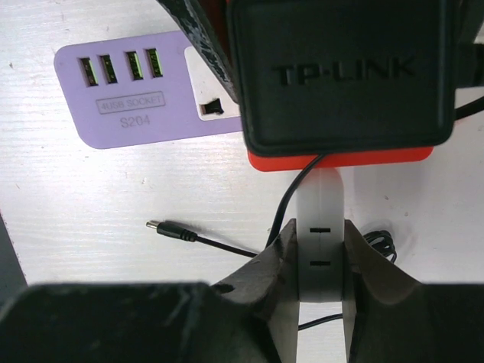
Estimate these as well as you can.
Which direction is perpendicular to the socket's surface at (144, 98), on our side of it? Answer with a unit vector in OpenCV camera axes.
[-0.24, 0.28, -0.93]
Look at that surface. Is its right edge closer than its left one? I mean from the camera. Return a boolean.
True
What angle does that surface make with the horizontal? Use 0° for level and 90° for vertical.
3°.
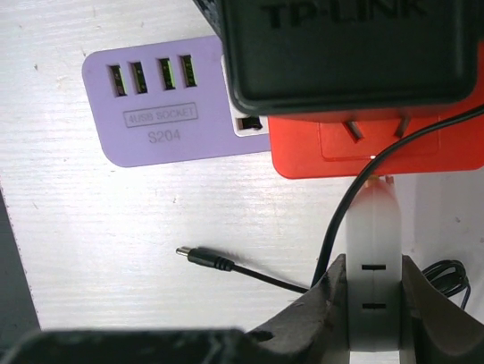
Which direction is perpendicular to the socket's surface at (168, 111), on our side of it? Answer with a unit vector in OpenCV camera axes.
[-0.43, 0.18, -0.88]
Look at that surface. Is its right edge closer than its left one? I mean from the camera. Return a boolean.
True
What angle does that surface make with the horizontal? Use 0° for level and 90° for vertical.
2°.
